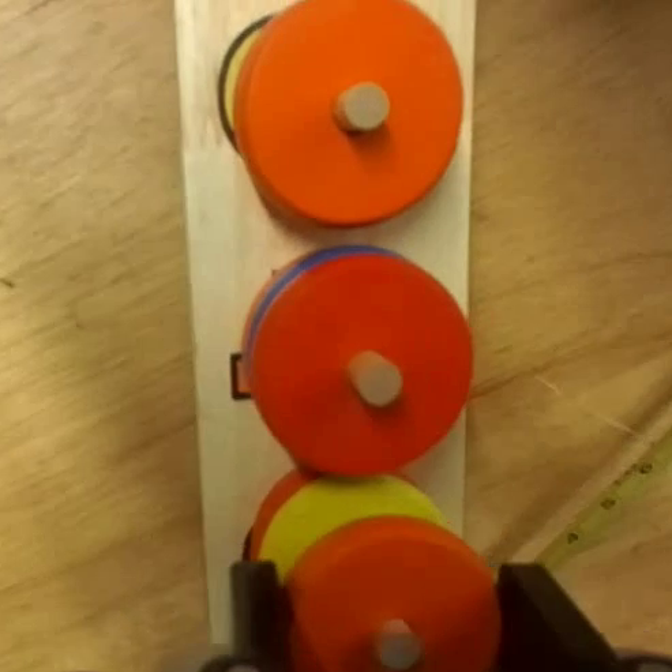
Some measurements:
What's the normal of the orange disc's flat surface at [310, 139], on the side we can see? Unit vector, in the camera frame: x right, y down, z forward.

(0.14, 0.24, -0.96)

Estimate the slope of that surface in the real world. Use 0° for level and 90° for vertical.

10 degrees

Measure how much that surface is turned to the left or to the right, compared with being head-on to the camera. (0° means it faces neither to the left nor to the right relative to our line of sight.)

right by 7 degrees

